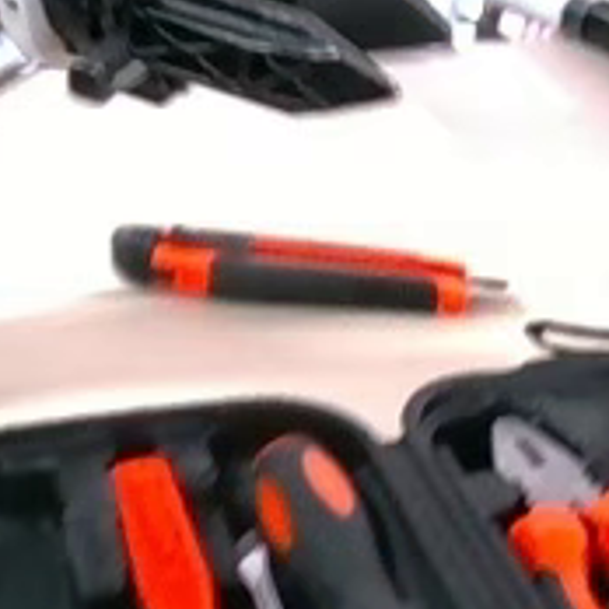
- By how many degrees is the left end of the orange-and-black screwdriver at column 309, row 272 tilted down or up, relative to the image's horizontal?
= Up by 6 degrees
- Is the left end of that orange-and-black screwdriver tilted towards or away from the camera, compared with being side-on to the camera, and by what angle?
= Towards the camera by 2 degrees
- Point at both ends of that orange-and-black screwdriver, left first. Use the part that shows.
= column 112, row 252 and column 506, row 292
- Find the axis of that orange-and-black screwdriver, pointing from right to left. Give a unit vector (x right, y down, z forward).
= x=-0.99, y=-0.10, z=-0.03
